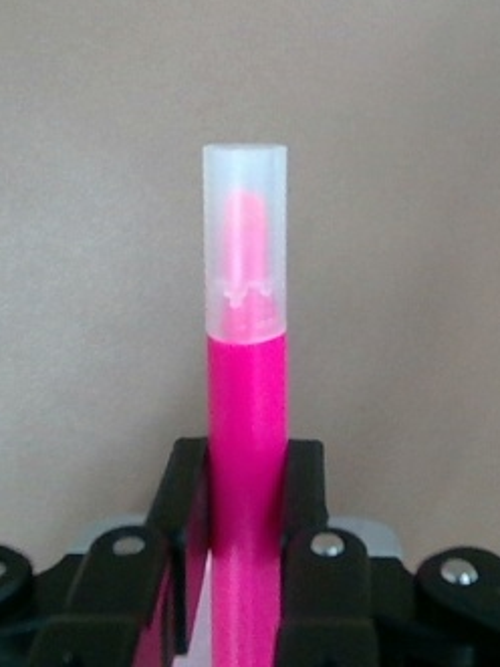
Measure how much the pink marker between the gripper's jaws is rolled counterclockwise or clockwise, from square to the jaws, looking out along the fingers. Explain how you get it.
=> Ends: upper 247,145; lower 242,666
Axis, lower to upper (right, down, forward): (0.01, -0.97, -0.25)
Fingers: (0.06, -0.26, 0.96)
Result: 2° CW
